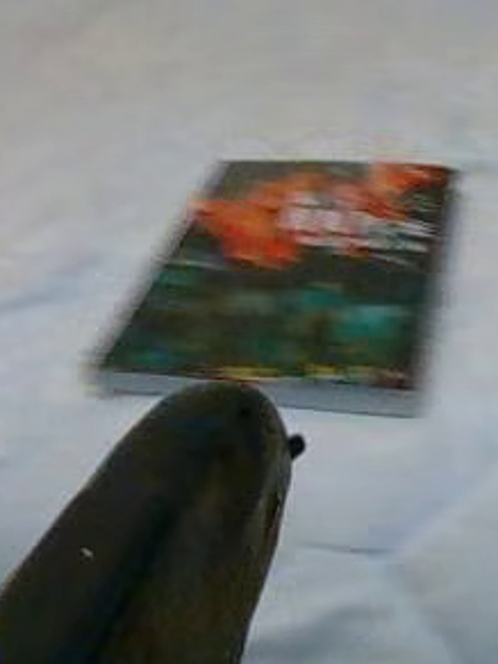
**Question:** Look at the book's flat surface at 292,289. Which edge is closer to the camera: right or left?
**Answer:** right

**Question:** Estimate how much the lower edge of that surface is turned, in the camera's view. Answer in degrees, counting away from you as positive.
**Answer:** -57

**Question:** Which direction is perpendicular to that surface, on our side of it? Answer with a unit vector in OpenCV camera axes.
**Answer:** [-0.14, -0.81, -0.57]

